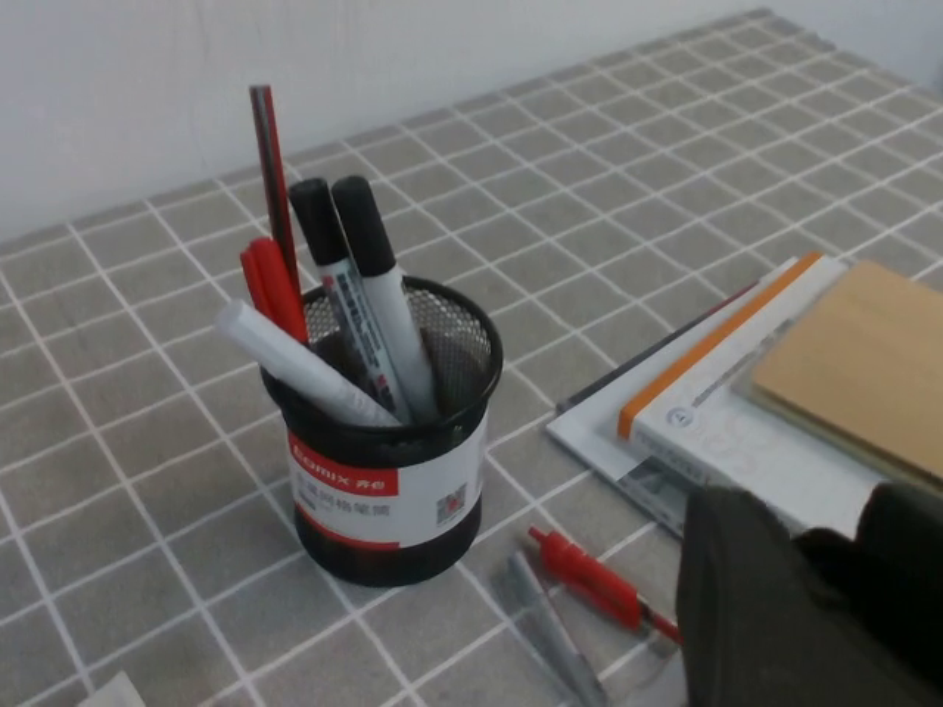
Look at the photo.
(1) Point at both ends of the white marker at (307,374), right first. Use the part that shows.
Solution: (390,435) and (222,311)
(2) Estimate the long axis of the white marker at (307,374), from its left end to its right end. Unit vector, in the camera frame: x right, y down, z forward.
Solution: x=0.56, y=0.52, z=0.64
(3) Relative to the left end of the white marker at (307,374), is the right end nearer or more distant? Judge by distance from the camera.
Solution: More distant.
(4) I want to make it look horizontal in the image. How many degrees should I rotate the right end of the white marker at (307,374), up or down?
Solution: Turn it 37° up.
